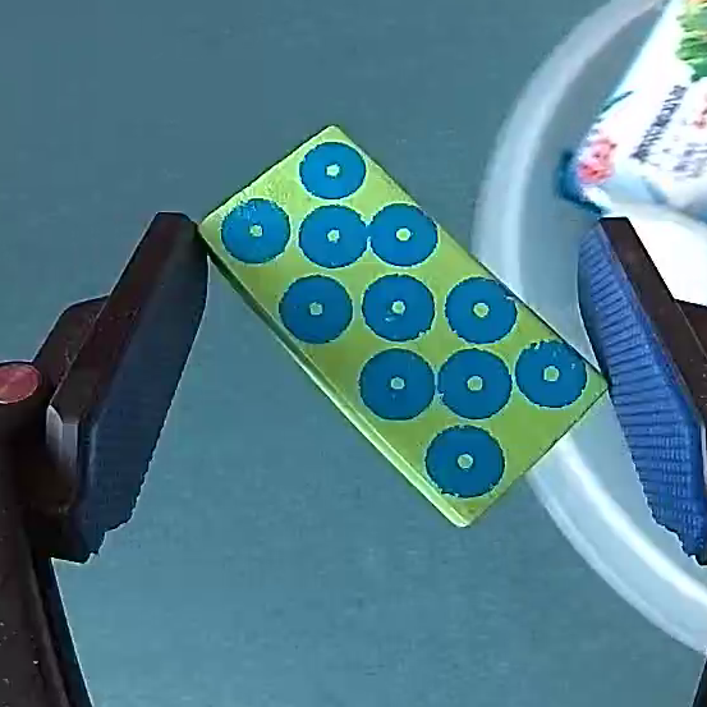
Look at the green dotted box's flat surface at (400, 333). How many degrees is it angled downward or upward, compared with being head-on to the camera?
10 degrees up

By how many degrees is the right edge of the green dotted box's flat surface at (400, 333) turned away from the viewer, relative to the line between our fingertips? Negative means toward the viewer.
-1

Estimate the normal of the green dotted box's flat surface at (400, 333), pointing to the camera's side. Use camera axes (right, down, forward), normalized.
x=-0.06, y=-0.14, z=-0.99

